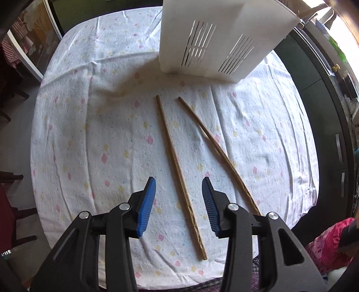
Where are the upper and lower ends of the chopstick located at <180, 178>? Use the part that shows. <157, 95> and <205, 259>
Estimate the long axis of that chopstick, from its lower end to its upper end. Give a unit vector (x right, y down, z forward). (-0.28, -0.95, 0.15)
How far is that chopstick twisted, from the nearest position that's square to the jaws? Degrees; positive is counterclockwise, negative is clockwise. 18
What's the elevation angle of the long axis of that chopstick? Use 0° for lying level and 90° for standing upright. 1 deg
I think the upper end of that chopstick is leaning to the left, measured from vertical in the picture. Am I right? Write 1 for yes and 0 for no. 1
